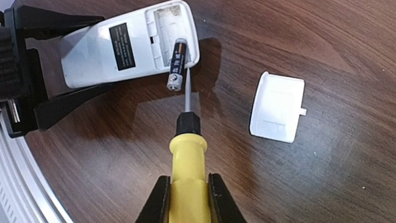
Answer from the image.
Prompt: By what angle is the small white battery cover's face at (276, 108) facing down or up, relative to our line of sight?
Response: 9° up.

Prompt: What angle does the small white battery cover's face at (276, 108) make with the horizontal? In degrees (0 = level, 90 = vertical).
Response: 2°.

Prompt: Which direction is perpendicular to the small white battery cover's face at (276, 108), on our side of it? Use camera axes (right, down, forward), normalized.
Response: [-0.26, -0.14, -0.95]

